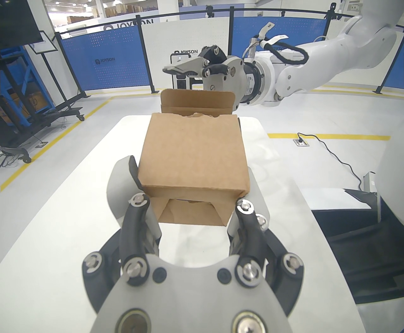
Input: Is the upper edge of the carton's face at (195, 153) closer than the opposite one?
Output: No
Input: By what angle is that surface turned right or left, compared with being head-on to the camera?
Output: Right by 1°
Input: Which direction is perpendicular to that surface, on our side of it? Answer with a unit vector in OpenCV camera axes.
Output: (0.05, -0.53, -0.85)
